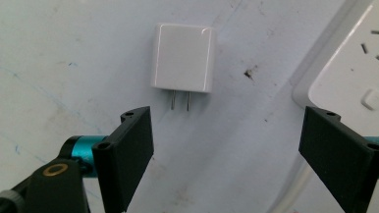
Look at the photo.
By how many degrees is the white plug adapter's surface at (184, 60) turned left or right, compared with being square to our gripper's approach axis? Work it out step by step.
Normal (right, down, forward): [-0.12, 0.06, -0.99]
Fingers: [0.09, -0.27, 0.96]
Result: left by 2 degrees
